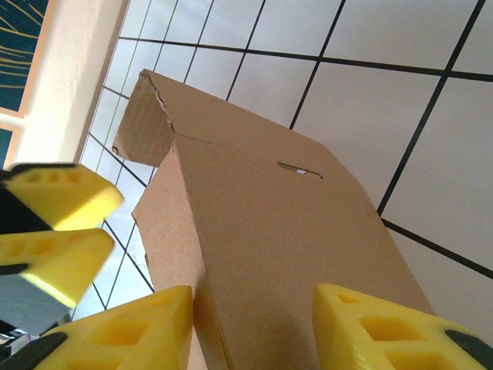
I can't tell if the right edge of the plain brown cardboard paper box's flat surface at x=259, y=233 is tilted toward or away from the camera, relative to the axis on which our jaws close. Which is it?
Away
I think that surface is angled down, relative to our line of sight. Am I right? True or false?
False
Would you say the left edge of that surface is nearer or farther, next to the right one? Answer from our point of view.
Nearer
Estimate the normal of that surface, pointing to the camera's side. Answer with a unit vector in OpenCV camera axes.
(0.60, -0.58, -0.55)
